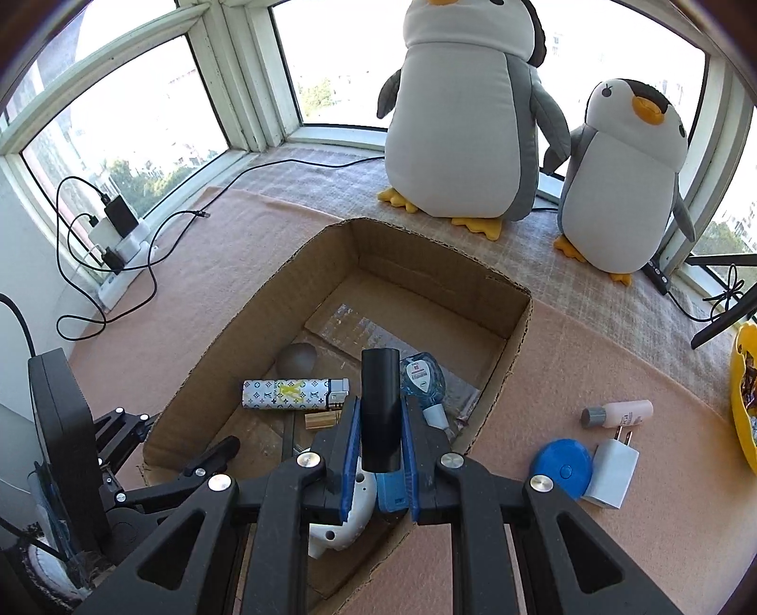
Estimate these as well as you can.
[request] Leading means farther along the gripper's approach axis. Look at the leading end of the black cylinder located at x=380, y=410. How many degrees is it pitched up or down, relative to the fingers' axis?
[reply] 63 degrees up.
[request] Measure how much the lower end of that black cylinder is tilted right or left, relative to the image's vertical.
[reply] 1 degree left.
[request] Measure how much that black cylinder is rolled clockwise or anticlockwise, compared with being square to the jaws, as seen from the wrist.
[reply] 0 degrees.
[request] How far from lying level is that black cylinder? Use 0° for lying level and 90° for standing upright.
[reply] 17 degrees.
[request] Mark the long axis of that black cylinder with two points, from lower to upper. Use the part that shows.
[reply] x=380, y=472 and x=381, y=348
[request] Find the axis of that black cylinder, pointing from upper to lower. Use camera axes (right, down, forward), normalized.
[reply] (-0.01, 0.96, -0.28)
